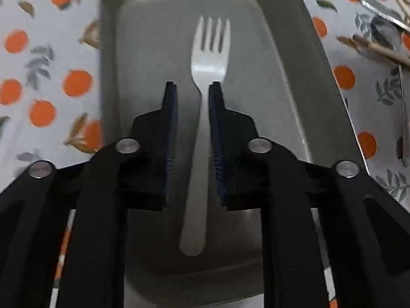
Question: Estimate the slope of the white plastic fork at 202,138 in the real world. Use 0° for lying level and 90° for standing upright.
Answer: 1°

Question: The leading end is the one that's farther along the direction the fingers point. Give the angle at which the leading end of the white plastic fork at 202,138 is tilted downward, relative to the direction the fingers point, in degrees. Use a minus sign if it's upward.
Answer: -38

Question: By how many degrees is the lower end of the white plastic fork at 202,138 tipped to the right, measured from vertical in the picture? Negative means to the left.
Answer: -5

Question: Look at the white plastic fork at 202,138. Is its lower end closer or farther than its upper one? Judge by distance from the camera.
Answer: Closer

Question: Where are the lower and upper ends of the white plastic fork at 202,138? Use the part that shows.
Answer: 191,256 and 211,17

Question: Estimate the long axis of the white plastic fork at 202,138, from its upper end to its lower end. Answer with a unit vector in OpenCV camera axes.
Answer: x=-0.07, y=0.98, z=-0.17

